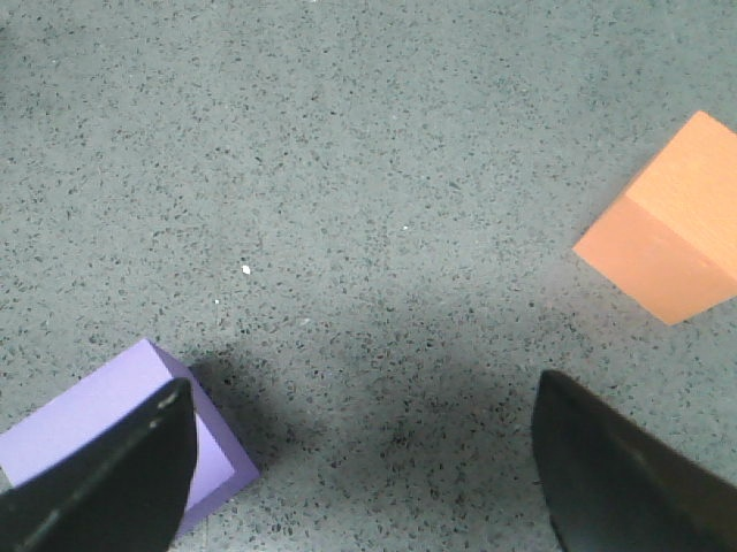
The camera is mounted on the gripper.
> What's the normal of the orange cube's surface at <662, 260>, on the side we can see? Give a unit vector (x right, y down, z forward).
(-0.69, 0.67, -0.26)
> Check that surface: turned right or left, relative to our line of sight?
Left
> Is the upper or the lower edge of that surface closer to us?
Upper
